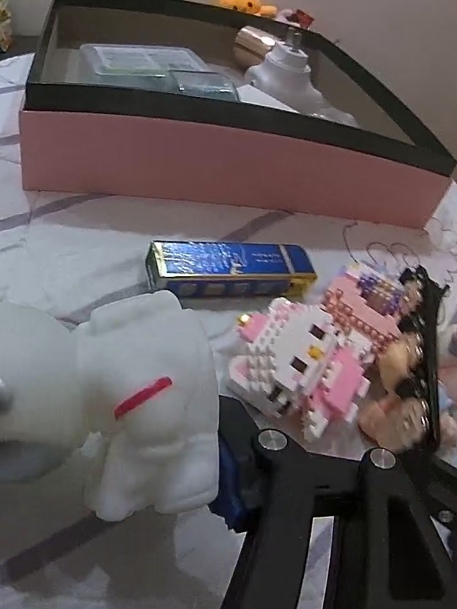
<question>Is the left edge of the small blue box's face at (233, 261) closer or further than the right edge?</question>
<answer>closer</answer>
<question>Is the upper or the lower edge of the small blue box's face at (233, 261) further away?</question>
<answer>upper</answer>
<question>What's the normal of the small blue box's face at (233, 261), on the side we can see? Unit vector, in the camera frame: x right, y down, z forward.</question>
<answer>[0.36, -0.55, -0.75]</answer>
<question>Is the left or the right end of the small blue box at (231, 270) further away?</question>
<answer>right</answer>
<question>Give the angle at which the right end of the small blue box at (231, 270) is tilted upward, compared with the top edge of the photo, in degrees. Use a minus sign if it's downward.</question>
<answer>-1</answer>
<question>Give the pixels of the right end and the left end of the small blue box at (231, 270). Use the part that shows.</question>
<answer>(316, 272) and (145, 267)</answer>
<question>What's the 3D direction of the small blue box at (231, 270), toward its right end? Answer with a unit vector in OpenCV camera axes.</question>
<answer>[0.90, 0.00, 0.44]</answer>
